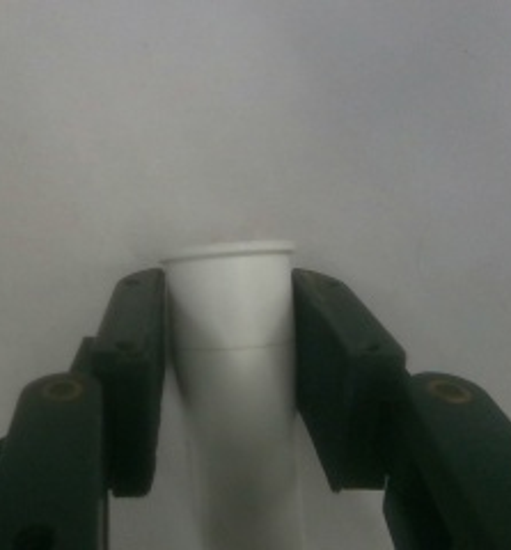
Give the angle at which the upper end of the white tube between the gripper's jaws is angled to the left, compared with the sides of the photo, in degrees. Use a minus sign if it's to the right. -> 4
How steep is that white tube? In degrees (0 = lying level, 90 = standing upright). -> 5 deg
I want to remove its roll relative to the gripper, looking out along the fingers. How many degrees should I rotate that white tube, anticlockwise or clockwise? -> Turn it 4 deg clockwise
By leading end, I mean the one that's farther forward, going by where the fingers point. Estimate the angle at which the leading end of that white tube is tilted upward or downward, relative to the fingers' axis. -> 75 deg up
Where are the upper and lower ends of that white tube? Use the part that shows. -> (226, 245) and (245, 549)
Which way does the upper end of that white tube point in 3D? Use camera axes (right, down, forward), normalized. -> [-0.06, -1.00, -0.06]
